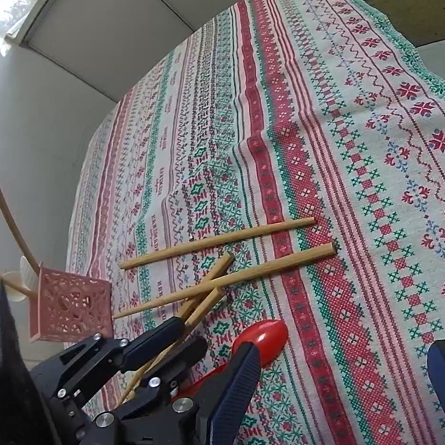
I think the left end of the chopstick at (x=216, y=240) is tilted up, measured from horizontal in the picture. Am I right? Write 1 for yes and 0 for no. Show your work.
Ends: left (x=119, y=266); right (x=315, y=219)
Result: 0

